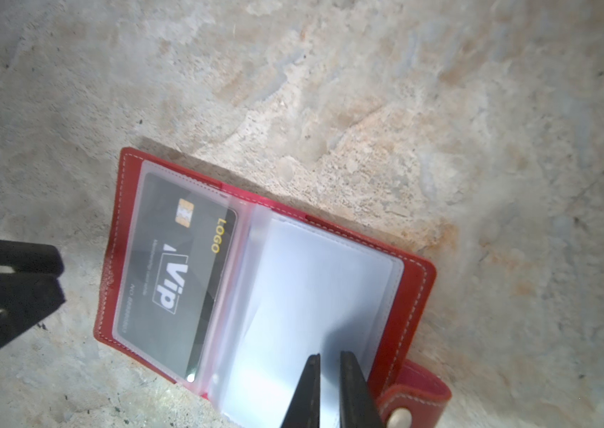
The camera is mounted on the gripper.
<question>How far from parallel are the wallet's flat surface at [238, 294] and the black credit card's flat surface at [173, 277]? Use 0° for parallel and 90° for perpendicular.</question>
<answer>1°</answer>
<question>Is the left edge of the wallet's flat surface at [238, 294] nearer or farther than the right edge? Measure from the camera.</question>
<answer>farther</answer>
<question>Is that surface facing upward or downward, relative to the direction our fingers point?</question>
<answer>up</answer>
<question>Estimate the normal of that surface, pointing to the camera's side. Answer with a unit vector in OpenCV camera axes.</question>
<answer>x=-0.34, y=0.01, z=-0.94</answer>
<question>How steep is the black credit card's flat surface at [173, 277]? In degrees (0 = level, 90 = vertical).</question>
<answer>0°</answer>
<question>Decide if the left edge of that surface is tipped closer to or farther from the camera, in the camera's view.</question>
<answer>farther</answer>
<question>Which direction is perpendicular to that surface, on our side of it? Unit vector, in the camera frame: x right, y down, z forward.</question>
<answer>x=-0.35, y=0.00, z=-0.94</answer>
